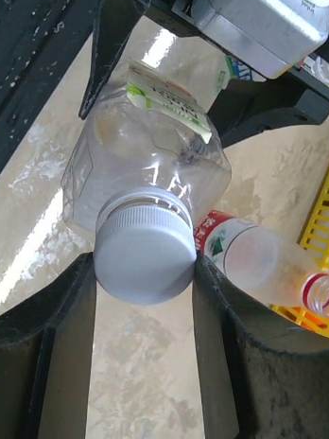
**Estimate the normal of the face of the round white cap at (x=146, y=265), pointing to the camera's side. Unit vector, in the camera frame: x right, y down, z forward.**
x=0.05, y=0.44, z=-0.90

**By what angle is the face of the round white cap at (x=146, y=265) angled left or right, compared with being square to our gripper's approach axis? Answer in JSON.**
{"direction": "right", "degrees": 1}

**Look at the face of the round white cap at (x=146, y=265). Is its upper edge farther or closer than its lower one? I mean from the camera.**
closer

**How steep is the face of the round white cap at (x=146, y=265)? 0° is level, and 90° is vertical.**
24°

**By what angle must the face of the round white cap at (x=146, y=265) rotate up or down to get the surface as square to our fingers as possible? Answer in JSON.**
{"turn": "down", "degrees": 24}

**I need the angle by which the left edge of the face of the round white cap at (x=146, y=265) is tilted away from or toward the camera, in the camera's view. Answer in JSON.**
{"direction": "toward", "degrees": 1}

